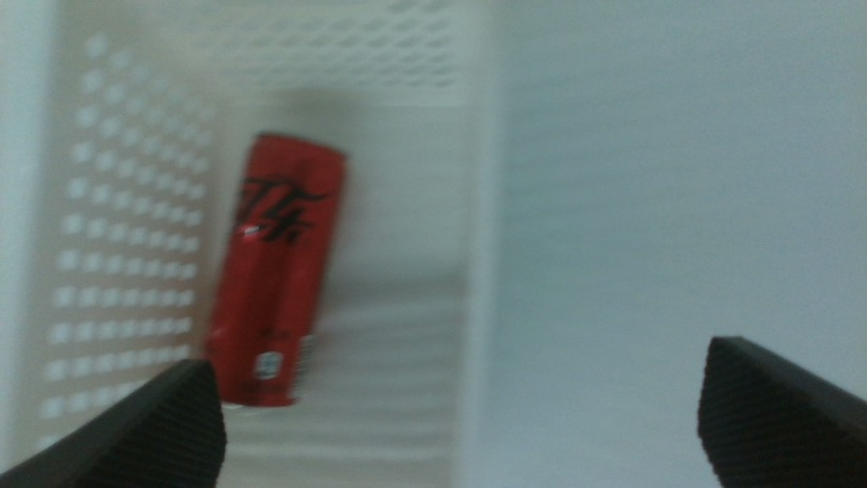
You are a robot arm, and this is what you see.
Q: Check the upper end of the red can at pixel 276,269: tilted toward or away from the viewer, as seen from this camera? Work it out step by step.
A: Ends: upper 304,140; lower 247,405
Axis, lower to upper (right, down, forward): [0.15, -0.96, 0.23]
Result: Away.
